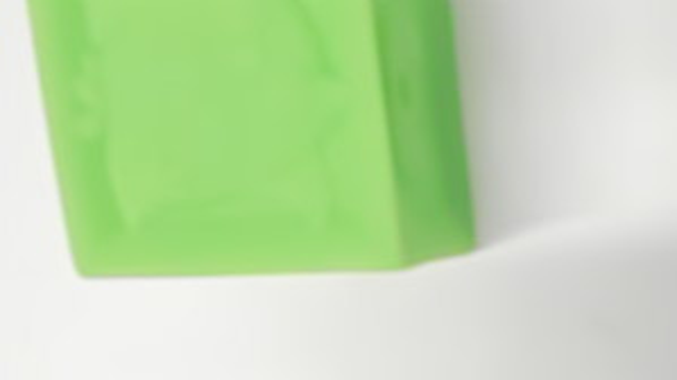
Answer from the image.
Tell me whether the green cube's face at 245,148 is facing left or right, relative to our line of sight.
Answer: left
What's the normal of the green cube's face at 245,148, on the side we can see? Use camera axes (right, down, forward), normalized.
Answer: x=-0.32, y=0.04, z=-0.95
